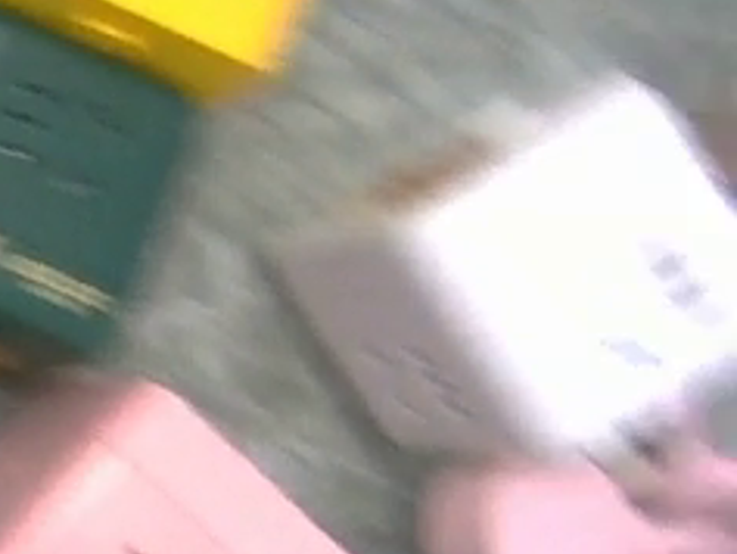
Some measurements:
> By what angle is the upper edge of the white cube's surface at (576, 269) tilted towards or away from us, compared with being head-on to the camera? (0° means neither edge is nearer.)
away by 5 deg
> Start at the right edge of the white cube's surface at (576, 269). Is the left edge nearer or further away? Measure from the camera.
nearer
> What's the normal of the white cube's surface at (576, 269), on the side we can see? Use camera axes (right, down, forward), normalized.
(0.53, -0.06, -0.85)
